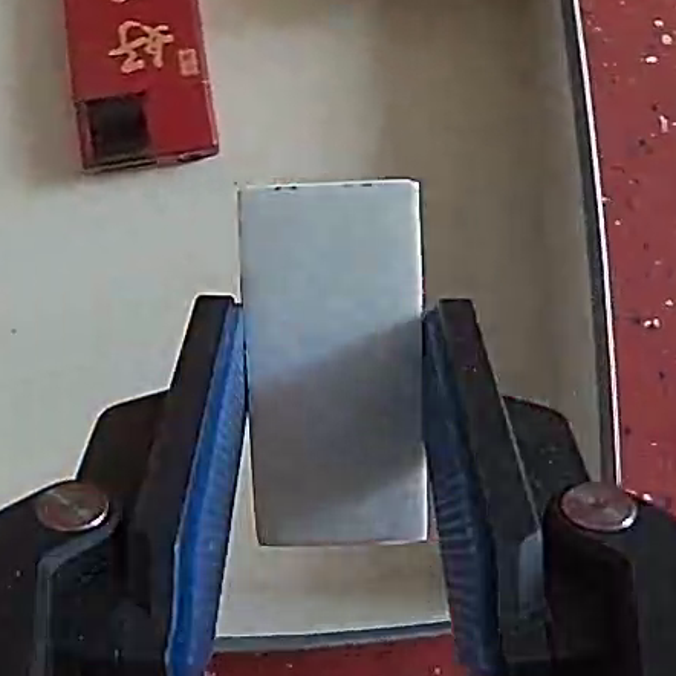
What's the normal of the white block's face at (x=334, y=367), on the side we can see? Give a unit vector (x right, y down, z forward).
[-0.01, 0.22, -0.98]
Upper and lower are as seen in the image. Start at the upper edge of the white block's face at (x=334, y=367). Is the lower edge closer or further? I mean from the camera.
further
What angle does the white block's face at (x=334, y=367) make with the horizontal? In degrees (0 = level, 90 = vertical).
17 degrees
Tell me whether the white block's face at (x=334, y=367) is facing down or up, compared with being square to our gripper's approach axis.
up
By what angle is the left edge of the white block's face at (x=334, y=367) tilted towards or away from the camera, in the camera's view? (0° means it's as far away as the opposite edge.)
away by 1 degree
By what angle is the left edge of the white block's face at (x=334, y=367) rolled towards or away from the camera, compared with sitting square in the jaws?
away by 2 degrees
